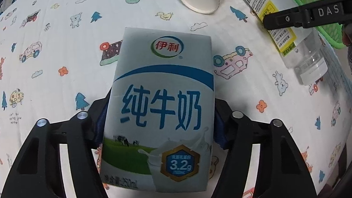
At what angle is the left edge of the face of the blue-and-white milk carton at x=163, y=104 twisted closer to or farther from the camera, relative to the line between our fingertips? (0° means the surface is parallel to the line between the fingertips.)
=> Closer to the camera by 1°
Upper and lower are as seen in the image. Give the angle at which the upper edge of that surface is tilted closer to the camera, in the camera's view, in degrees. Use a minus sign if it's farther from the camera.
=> -12
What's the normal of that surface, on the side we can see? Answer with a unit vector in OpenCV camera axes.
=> x=0.13, y=-0.24, z=-0.96
